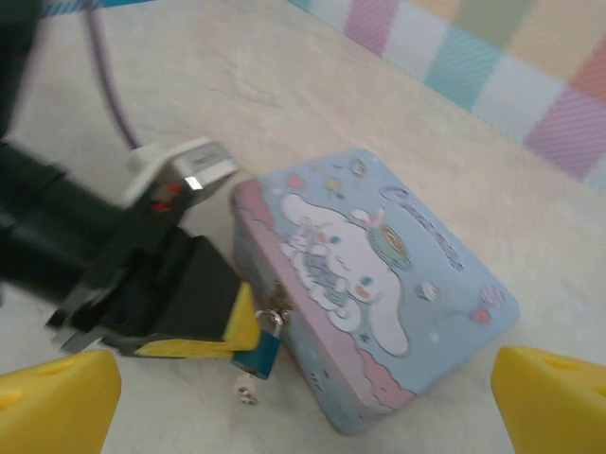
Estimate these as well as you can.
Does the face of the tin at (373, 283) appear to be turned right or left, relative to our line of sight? Right.
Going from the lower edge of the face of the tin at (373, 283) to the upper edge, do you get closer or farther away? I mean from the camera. Farther away.
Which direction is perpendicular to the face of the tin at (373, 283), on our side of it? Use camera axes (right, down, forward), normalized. (0.17, -0.62, -0.77)
